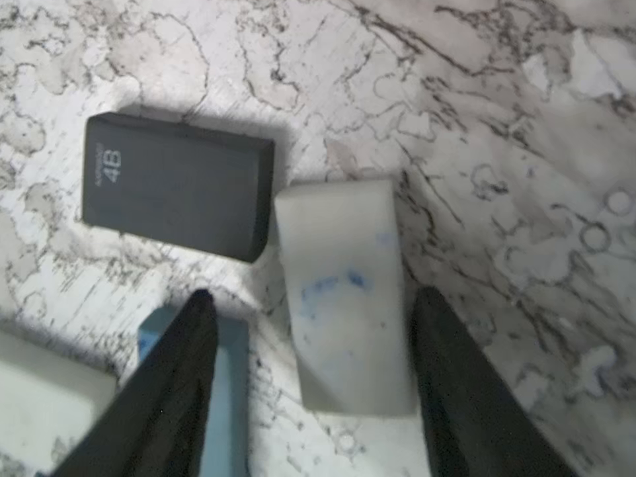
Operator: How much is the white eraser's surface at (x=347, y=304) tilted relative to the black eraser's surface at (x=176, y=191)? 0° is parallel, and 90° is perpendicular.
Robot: 2 deg
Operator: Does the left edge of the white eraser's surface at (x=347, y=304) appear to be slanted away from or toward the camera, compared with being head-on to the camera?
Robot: away
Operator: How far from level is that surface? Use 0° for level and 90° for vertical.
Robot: 1 deg
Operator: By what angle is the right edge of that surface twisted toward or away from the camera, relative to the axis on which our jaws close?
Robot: 14 deg toward
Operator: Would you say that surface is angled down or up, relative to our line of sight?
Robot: down
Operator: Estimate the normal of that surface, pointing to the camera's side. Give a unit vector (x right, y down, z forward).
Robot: x=-0.24, y=0.37, z=-0.90
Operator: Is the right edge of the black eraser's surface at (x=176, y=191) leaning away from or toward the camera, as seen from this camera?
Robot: toward
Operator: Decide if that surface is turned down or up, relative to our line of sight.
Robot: down
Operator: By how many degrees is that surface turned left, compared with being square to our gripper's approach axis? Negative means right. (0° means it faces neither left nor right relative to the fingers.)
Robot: 13
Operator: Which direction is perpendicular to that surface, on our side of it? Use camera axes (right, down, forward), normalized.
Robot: x=-0.21, y=0.39, z=-0.90
